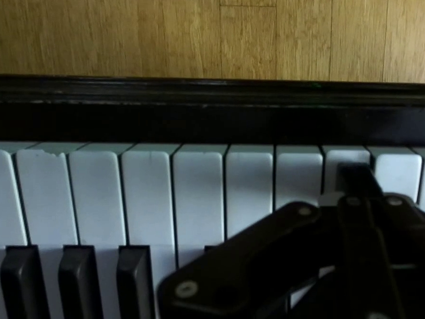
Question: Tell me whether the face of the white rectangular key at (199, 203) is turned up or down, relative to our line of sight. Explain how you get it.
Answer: Normal (right, down, forward): (-0.15, 0.29, -0.95)
Result: Down

